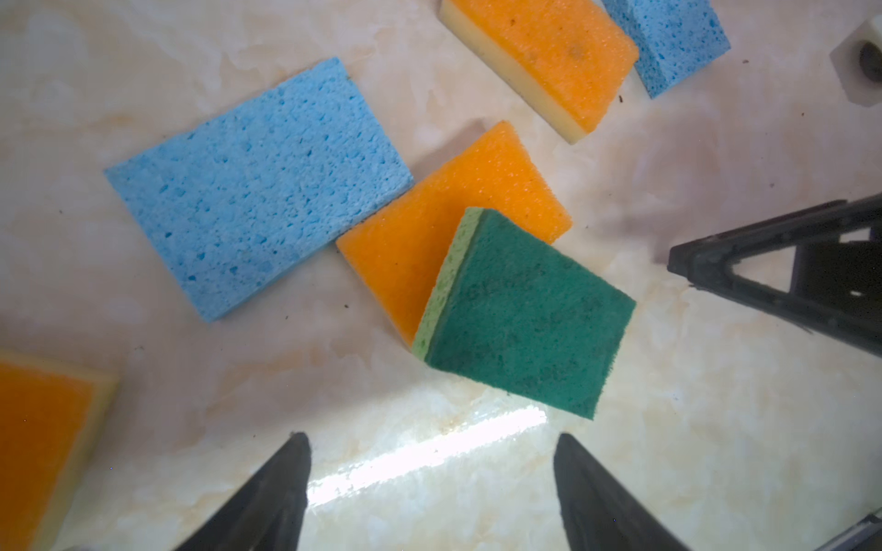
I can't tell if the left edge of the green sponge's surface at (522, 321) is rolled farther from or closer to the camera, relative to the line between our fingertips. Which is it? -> closer to the camera
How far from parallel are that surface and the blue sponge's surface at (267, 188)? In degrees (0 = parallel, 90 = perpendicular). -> 15°
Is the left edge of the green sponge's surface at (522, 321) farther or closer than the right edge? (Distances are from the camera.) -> closer
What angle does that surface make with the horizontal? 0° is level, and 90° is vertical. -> 15°
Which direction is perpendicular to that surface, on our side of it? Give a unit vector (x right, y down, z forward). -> x=0.41, y=0.12, z=-0.91
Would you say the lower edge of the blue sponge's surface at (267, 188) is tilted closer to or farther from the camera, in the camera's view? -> closer to the camera
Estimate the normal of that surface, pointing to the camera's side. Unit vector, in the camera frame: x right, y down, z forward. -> x=0.26, y=-0.09, z=-0.96
